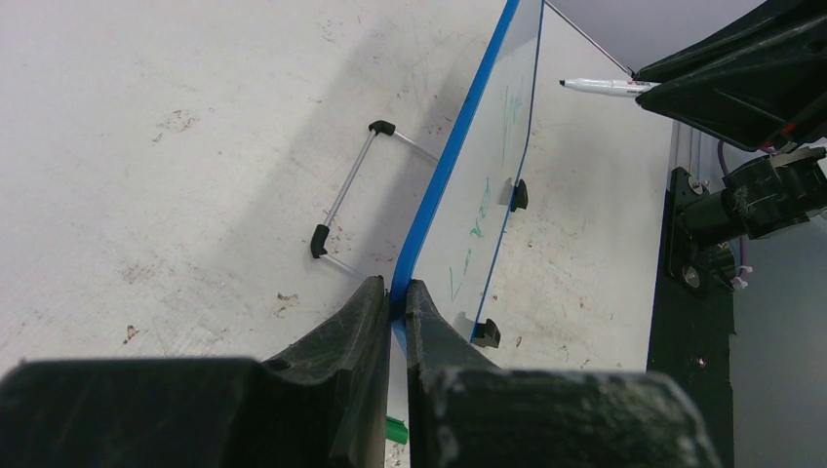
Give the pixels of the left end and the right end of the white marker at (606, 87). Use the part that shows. (559, 84) and (657, 90)
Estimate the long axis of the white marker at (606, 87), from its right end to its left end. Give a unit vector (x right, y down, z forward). (-1.00, -0.05, -0.02)
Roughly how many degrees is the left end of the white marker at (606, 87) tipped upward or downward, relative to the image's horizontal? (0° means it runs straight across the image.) up by 4°
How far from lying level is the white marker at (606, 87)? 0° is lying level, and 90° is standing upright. 23°
